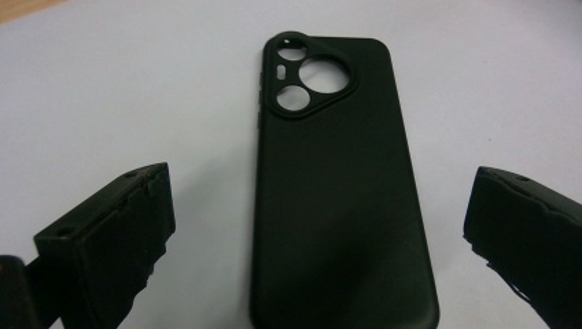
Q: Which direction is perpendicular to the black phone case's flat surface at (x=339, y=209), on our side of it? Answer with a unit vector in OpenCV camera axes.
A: [0.04, -0.42, -0.91]
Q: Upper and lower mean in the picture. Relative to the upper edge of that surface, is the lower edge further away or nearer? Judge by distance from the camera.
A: nearer
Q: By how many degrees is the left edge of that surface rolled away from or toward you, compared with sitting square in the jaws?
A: toward me by 2 degrees
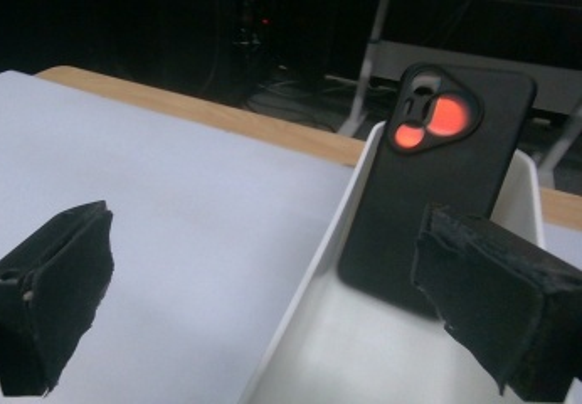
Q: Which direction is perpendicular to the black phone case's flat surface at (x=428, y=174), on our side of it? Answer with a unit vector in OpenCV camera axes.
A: [-0.28, -0.06, -0.96]
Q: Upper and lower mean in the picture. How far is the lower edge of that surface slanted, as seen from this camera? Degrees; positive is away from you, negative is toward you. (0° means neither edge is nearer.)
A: -7
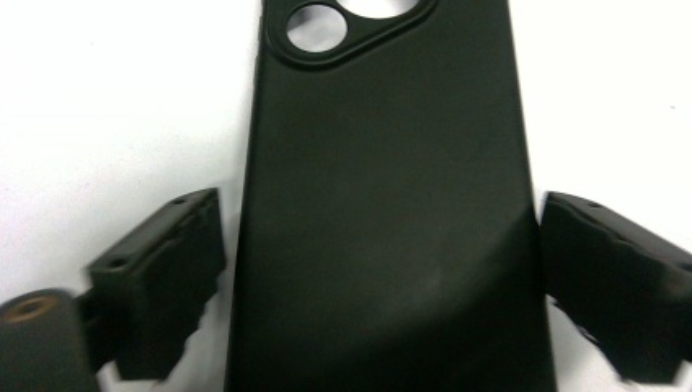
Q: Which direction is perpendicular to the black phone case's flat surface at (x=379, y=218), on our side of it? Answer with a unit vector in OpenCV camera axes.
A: [-0.02, -0.20, -0.98]
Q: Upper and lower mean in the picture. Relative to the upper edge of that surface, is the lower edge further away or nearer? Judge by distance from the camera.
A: nearer
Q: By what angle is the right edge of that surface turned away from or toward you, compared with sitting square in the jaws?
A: toward me by 1 degree
